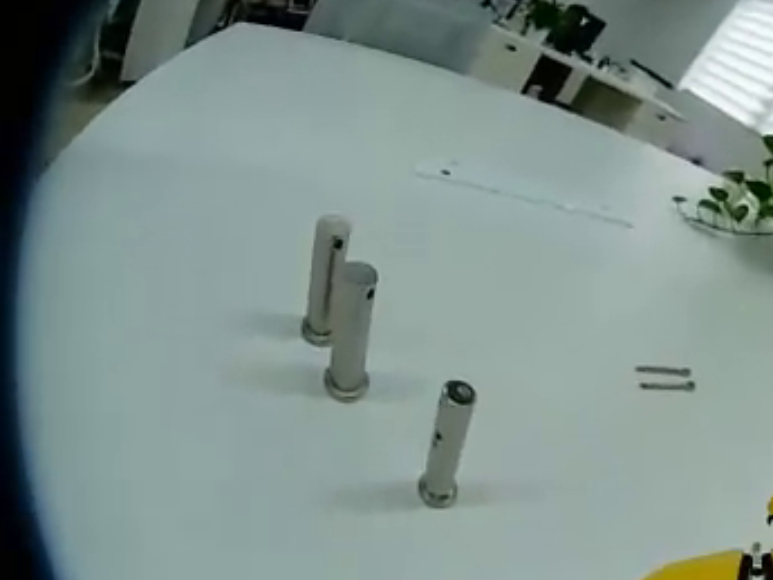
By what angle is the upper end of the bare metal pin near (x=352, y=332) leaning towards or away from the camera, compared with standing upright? 0°.
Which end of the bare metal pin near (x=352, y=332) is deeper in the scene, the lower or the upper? The lower end.
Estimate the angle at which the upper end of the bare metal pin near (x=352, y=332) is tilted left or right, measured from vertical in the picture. Right by 3°.
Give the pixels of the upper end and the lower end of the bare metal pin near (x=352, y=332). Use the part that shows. (x=359, y=262) and (x=351, y=402)
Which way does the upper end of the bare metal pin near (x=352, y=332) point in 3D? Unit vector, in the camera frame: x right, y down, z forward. x=0.12, y=-0.81, z=-0.57
